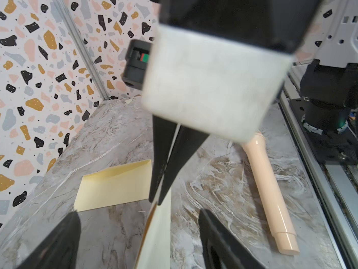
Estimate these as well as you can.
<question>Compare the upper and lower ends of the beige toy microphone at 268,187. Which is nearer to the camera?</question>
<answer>Lower</answer>
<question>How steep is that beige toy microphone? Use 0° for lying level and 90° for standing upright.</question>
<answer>1 degree</answer>
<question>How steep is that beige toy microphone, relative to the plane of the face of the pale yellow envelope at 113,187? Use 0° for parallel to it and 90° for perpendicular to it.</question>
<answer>0 degrees</answer>
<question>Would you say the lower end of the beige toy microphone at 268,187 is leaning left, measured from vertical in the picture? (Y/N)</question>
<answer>N</answer>
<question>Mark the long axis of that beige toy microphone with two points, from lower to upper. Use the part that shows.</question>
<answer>290,255 and 250,134</answer>
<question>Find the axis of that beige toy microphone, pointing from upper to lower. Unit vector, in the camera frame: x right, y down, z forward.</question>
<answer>(-0.05, 0.69, -0.72)</answer>
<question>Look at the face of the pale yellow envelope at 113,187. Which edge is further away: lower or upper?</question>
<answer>Upper</answer>
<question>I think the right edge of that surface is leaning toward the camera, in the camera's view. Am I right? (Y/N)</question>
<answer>Y</answer>
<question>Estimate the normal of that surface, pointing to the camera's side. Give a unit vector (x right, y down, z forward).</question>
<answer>(-0.18, -0.72, -0.67)</answer>
